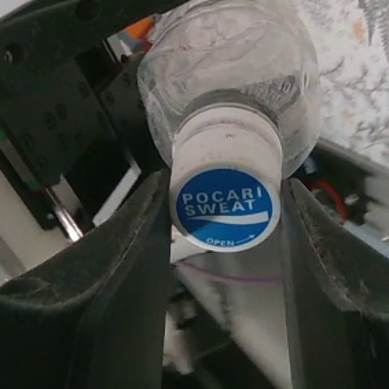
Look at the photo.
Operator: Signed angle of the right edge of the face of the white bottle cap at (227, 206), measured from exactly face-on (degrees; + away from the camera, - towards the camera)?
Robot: -2
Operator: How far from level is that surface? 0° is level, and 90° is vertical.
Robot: 58 degrees
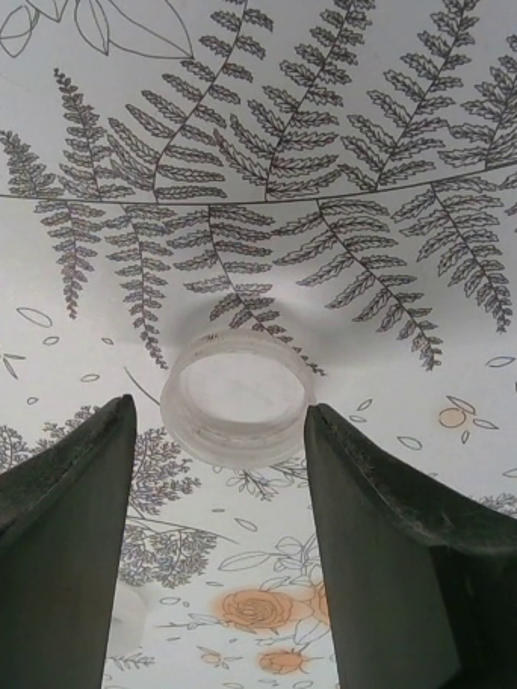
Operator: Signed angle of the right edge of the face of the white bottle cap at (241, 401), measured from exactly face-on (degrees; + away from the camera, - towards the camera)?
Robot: -5
